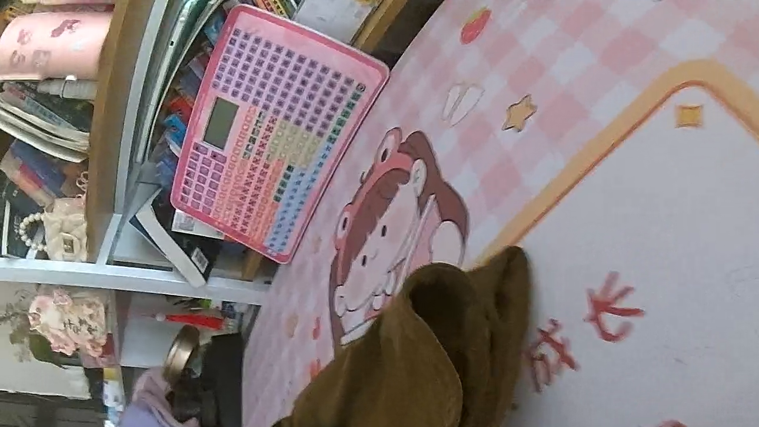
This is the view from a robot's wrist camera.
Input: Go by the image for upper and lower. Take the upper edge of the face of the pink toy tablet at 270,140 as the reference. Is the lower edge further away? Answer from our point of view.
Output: Yes.
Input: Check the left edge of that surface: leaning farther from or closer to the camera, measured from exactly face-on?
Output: Farther.
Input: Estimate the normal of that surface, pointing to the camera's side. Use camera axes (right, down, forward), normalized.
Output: (-0.25, 0.43, -0.87)
